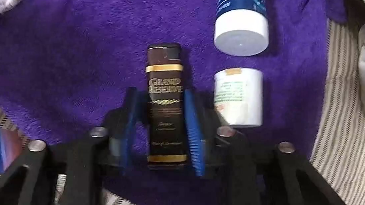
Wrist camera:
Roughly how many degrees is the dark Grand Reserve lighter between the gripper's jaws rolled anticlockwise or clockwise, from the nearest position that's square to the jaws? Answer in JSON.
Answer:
{"direction": "anticlockwise", "degrees": 3}
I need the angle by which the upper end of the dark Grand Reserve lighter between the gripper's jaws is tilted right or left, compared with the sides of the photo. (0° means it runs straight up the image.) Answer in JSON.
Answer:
{"direction": "left", "degrees": 2}
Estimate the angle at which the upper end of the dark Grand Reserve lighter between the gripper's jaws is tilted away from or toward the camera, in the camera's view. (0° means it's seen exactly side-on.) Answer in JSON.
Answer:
{"direction": "away", "degrees": 10}
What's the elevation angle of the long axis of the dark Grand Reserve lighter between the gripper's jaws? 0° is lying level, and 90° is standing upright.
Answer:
1 degree
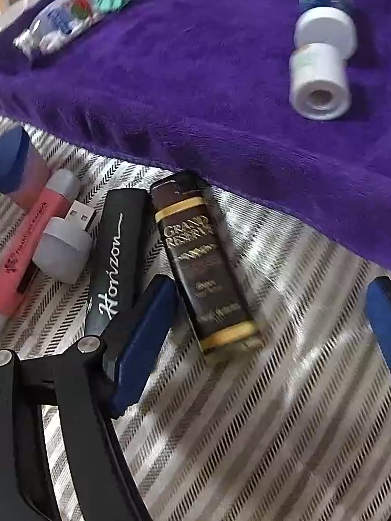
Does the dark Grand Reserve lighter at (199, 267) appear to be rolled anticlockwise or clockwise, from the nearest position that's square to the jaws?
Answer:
anticlockwise
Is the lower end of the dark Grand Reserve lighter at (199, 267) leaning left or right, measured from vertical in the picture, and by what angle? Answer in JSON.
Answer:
{"direction": "right", "degrees": 20}
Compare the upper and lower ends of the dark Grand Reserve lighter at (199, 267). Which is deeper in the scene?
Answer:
the upper end
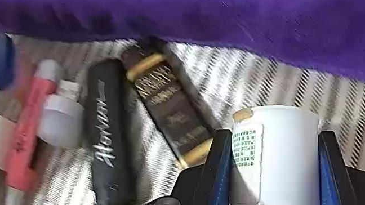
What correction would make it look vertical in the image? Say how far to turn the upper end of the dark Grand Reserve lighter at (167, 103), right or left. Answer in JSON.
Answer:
{"turn": "right", "degrees": 32}
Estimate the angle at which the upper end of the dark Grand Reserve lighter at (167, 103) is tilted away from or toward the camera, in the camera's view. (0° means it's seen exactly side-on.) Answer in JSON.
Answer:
{"direction": "away", "degrees": 32}
